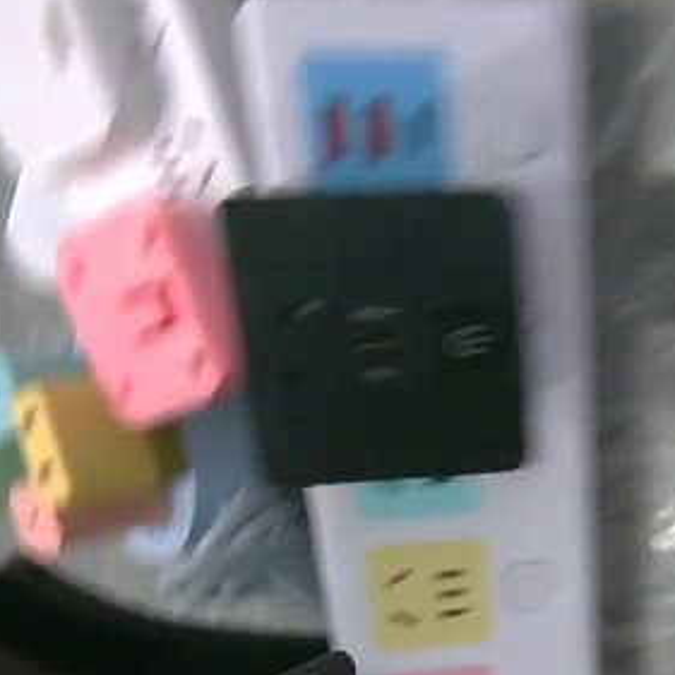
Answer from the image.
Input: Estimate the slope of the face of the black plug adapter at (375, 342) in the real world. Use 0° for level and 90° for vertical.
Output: 48 deg.
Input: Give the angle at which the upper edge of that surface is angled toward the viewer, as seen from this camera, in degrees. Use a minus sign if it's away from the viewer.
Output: 8
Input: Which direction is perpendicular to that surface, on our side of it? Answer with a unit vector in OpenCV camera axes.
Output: x=-0.02, y=0.14, z=-0.99
